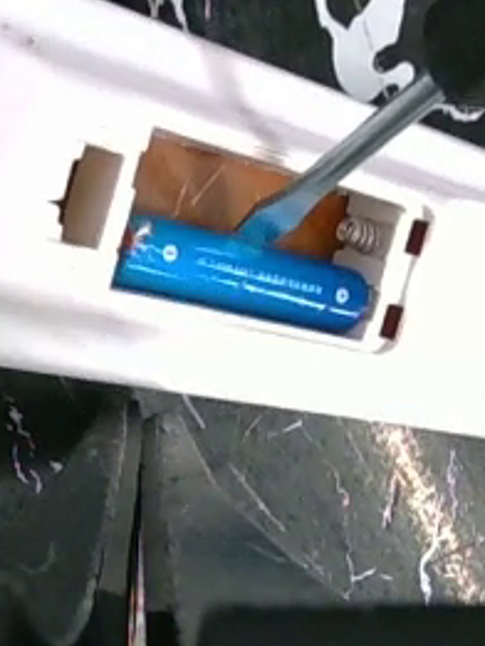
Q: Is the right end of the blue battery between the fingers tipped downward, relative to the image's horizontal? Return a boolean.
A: true
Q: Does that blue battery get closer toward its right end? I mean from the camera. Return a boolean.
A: false
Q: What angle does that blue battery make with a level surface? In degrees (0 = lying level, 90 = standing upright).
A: 6 degrees
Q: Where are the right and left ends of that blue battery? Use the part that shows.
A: (x=368, y=308) and (x=121, y=248)
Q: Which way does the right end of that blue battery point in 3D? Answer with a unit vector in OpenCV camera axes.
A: (0.83, 0.18, 0.52)
